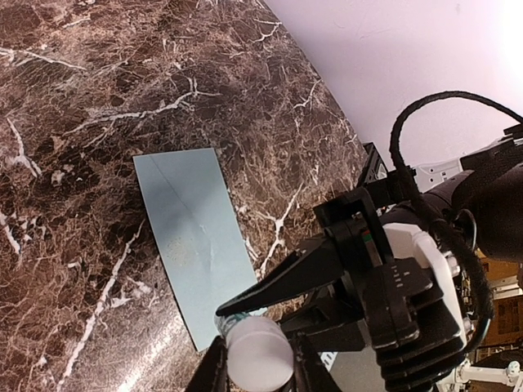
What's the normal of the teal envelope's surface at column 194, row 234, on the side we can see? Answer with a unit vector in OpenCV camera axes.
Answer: [0.68, -0.26, -0.69]
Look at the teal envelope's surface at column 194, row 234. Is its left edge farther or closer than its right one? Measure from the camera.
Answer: Closer.
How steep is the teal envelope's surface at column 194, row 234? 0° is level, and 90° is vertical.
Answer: 1 degree.
